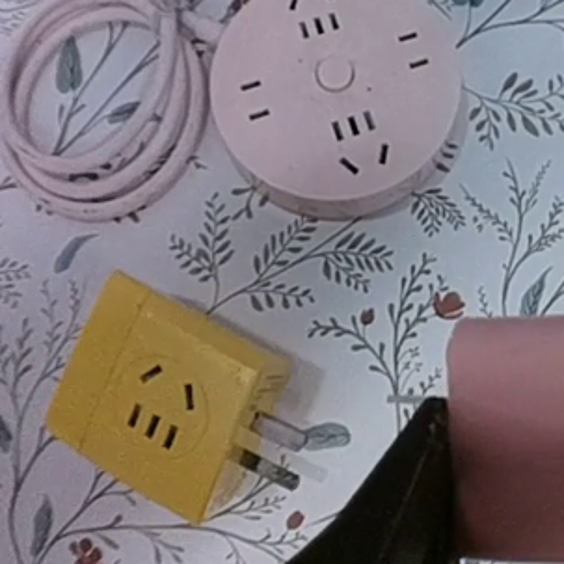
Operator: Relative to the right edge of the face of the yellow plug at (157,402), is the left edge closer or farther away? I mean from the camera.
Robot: Farther away
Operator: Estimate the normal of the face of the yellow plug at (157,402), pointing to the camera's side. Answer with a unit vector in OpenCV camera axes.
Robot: [-0.14, -0.13, -0.98]
